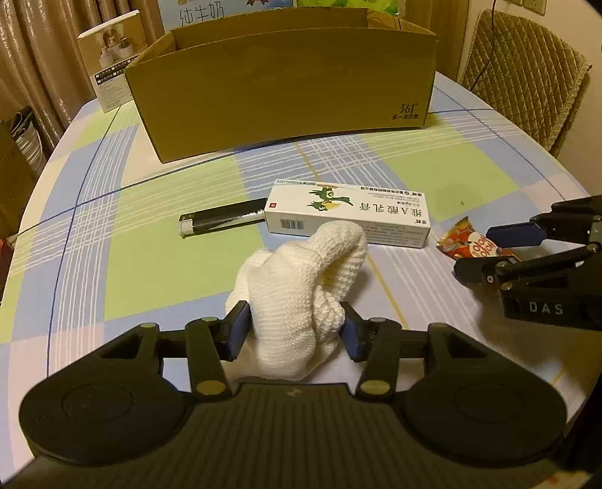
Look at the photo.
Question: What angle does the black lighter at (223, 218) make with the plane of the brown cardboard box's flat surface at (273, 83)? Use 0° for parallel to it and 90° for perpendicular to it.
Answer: 3 degrees

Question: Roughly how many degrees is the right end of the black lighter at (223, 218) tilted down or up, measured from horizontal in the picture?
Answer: Up by 12 degrees

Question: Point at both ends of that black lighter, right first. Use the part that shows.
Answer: (269, 208) and (178, 228)

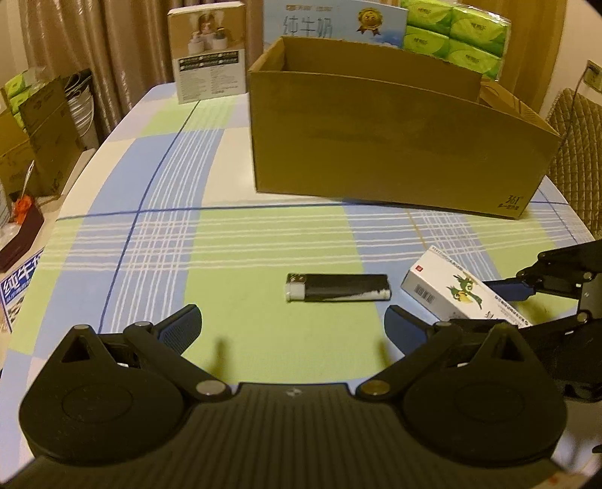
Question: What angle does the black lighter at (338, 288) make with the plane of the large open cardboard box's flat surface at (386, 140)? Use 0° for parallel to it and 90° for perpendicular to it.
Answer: 4 degrees

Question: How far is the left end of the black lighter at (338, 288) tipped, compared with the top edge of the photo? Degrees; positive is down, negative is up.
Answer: 0

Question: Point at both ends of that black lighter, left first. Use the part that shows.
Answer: (285, 287) and (391, 287)

